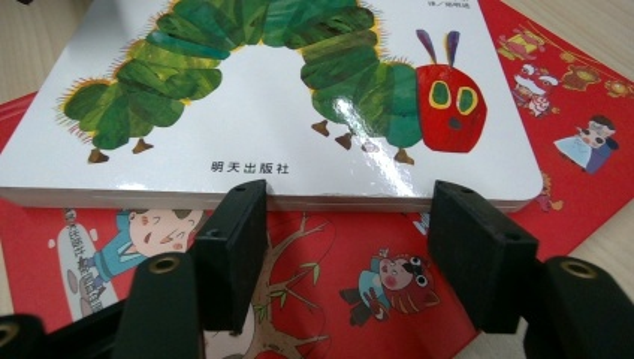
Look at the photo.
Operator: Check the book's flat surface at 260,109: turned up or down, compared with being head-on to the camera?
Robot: Up.
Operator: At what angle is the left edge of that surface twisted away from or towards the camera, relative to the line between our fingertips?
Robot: 0°.
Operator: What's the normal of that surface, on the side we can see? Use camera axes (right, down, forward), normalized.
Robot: x=0.02, y=-0.48, z=-0.88
